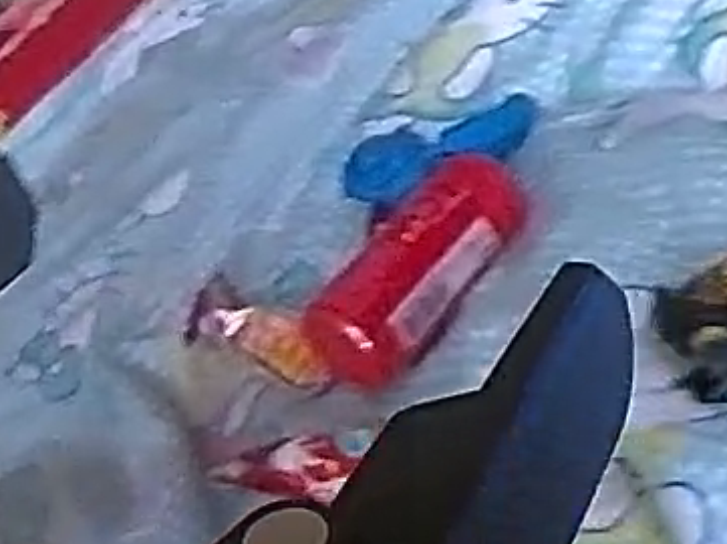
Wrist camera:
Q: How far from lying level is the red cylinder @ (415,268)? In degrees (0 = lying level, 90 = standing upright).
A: 9°
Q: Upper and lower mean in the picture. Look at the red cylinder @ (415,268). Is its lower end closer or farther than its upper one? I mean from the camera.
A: closer
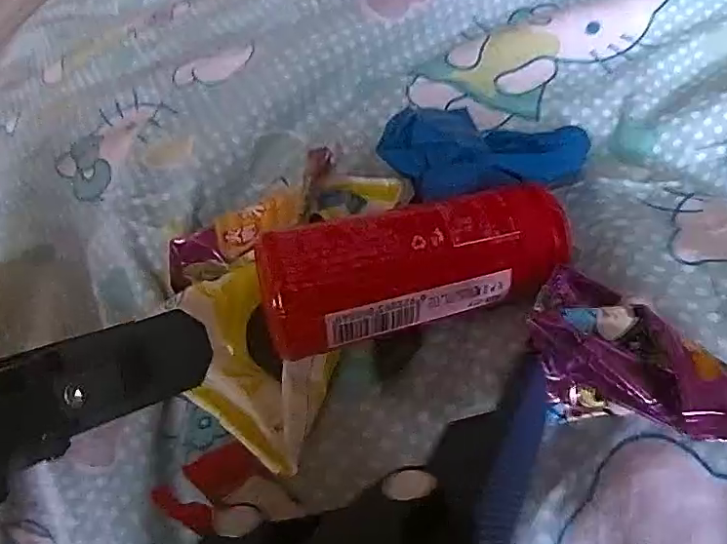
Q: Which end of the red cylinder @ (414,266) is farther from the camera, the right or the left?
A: right
